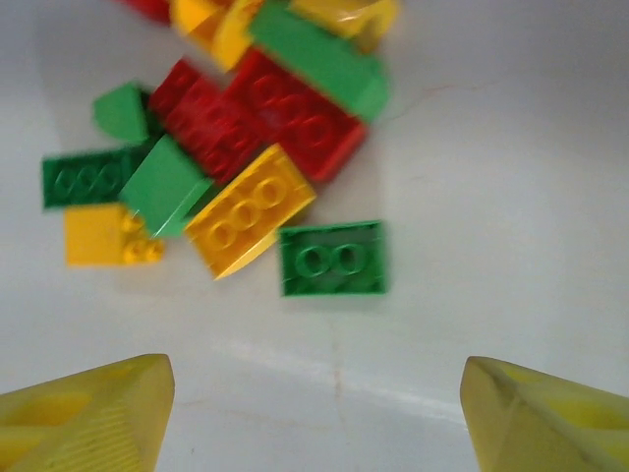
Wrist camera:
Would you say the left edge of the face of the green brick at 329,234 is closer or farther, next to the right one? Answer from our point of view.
farther

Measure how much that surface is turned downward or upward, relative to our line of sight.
up by 2 degrees

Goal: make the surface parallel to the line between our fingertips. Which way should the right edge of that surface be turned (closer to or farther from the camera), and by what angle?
turn it farther from the camera by 21 degrees

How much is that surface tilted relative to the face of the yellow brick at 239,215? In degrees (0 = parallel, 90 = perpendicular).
1 degree

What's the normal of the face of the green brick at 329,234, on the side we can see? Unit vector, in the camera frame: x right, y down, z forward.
(-0.36, -0.03, -0.93)

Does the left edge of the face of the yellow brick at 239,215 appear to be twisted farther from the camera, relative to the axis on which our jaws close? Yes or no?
yes

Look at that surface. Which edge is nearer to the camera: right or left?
right

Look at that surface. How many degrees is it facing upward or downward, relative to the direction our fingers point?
up by 28 degrees

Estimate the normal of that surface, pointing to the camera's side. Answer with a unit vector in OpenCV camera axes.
(-0.35, -0.03, -0.94)

